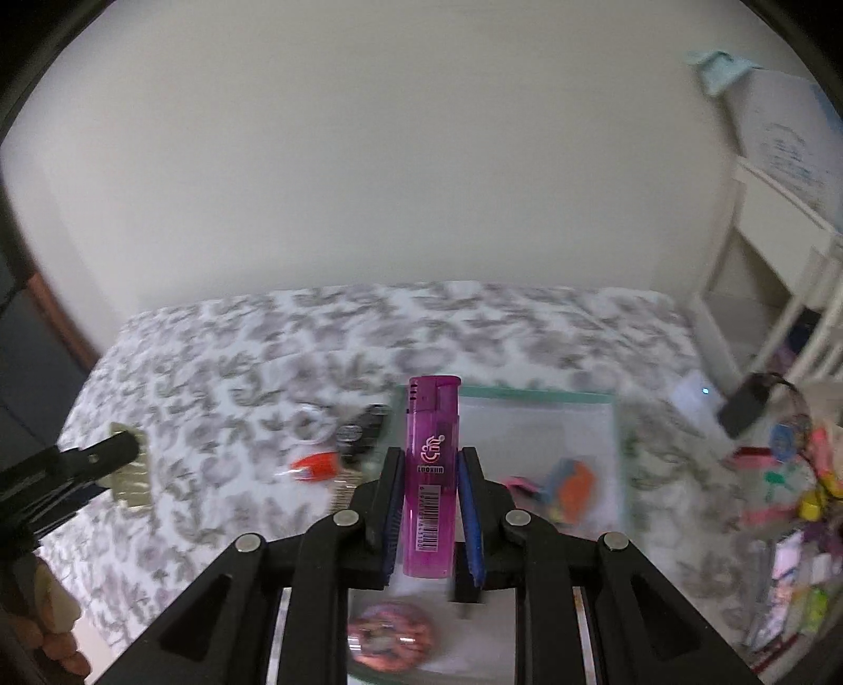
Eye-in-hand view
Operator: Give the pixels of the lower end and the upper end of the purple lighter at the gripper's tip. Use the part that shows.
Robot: 430,577 and 432,375
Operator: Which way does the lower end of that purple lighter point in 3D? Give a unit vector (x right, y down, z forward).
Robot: [-0.01, 0.93, -0.36]
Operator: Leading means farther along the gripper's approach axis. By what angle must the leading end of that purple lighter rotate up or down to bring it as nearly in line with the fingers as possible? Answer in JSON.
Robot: {"turn": "down", "degrees": 59}
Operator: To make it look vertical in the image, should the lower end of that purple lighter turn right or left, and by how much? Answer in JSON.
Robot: {"turn": "none", "degrees": 0}
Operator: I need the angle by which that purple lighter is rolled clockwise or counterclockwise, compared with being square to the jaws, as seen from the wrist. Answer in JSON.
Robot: {"direction": "none", "degrees": 0}
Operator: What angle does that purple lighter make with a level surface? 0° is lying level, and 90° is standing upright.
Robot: 22°.
